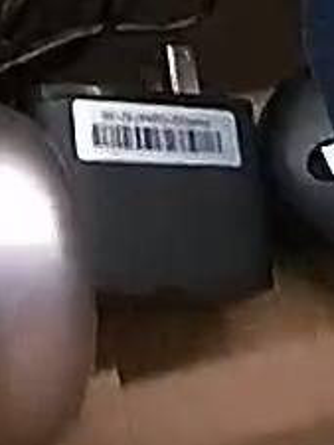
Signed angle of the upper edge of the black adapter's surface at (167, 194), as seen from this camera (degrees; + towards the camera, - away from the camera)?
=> -7
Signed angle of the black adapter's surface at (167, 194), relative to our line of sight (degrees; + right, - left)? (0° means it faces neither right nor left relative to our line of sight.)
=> 34
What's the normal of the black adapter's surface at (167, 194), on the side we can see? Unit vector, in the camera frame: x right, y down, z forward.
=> (0.56, -0.08, -0.83)
